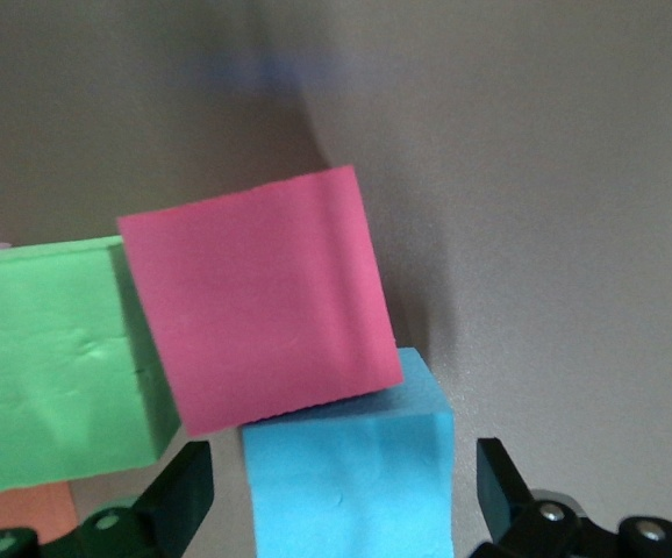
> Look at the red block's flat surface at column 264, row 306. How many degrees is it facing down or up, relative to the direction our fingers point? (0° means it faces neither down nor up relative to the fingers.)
6 deg down.
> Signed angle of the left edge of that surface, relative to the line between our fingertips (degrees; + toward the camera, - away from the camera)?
8
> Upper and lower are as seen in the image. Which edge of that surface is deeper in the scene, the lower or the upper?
Lower.
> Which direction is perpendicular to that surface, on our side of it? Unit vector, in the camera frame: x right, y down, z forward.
(0.06, 0.21, -0.98)
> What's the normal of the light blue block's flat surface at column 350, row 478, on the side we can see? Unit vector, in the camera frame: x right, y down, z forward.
(0.03, 0.19, -0.98)
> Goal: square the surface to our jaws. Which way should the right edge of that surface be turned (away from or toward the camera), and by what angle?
Turn it 6 deg toward the camera.
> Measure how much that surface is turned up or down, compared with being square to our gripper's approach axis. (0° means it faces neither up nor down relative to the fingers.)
4 deg down.
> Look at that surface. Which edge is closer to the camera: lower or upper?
Upper.
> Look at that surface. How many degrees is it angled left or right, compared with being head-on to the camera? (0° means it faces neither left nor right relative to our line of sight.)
5 deg right.
